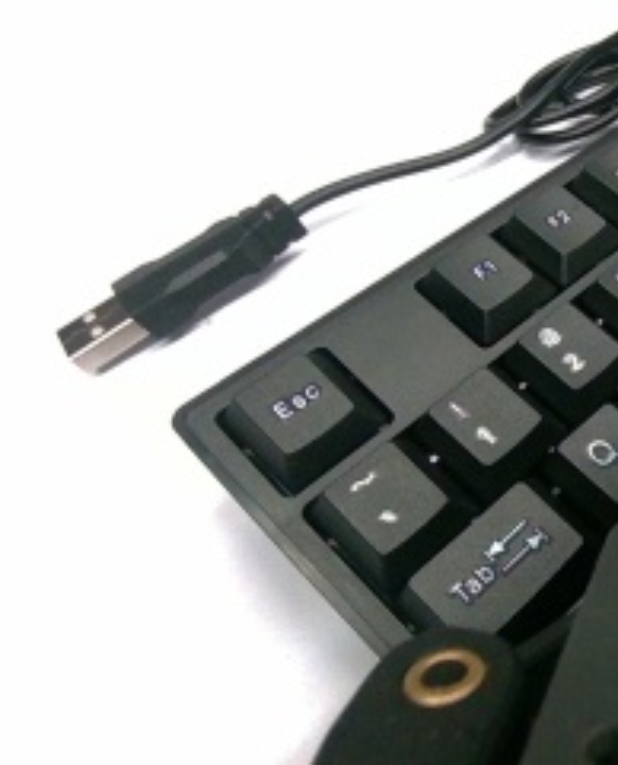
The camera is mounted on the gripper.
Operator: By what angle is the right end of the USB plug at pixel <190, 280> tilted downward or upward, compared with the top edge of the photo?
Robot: Up by 34 deg.
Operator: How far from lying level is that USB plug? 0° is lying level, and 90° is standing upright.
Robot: 7 deg.
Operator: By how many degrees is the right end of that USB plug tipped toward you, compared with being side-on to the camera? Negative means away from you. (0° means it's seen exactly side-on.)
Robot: 0
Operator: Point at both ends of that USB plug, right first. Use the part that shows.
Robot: <293, 211> and <72, 358>
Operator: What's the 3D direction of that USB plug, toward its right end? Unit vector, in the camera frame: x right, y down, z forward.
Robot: x=0.75, y=-0.66, z=0.01
